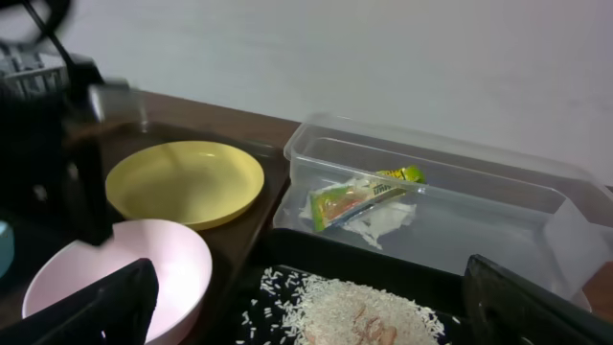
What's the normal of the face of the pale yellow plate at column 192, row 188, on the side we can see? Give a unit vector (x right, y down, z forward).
x=0.10, y=-0.85, z=-0.52
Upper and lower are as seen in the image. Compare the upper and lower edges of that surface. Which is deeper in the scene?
Upper.
